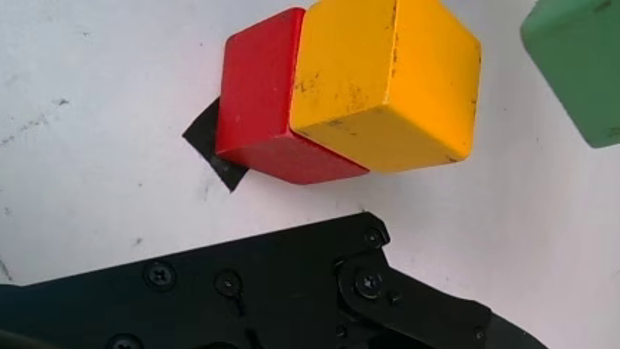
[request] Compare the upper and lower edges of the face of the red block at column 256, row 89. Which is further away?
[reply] the upper edge
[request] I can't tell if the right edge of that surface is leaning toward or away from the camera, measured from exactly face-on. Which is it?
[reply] toward the camera
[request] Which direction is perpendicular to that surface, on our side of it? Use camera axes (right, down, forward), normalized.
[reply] (-0.75, -0.25, -0.61)
